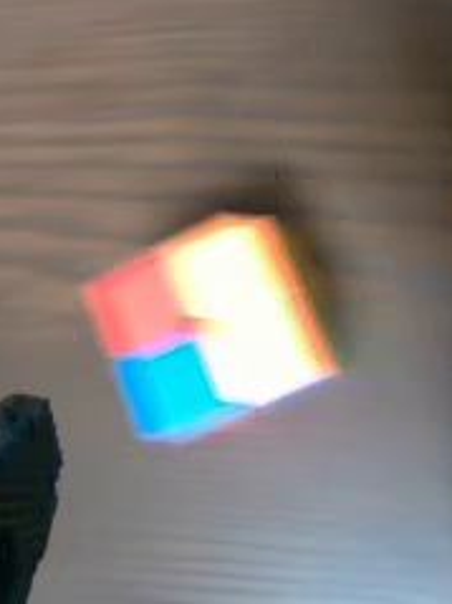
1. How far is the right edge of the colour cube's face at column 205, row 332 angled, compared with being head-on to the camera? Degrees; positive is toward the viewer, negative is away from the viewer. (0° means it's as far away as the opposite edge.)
17
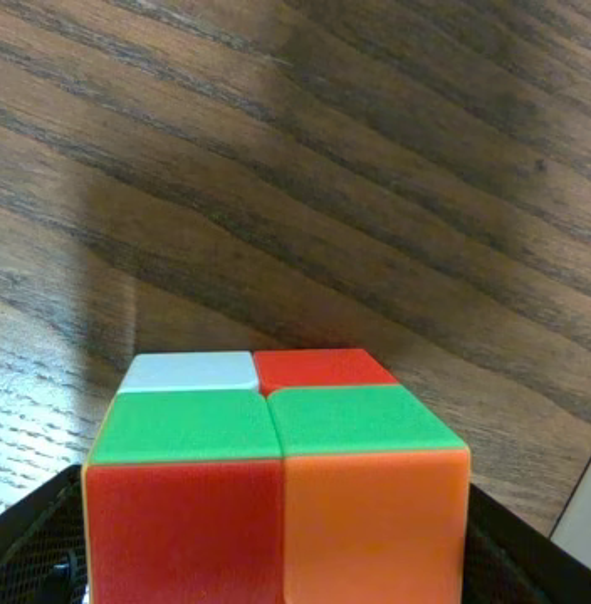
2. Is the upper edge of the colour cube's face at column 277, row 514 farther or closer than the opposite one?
closer
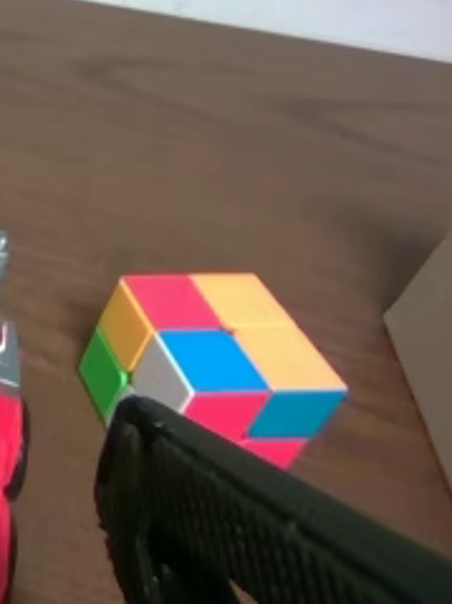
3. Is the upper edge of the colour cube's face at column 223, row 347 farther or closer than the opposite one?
farther
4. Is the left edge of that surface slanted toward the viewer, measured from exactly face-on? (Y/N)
Y
